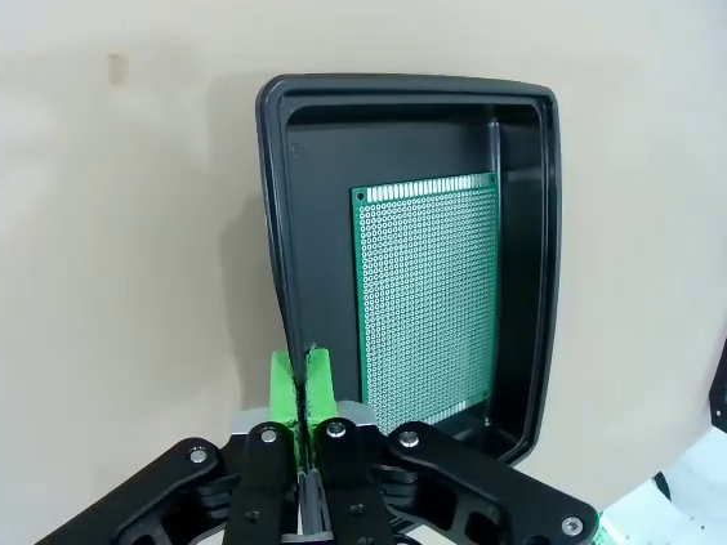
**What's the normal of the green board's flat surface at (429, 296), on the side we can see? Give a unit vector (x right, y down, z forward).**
(0.45, 0.27, -0.85)

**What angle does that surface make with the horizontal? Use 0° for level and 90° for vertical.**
5 deg

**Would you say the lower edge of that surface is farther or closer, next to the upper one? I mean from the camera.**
farther

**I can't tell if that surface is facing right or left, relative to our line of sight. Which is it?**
right

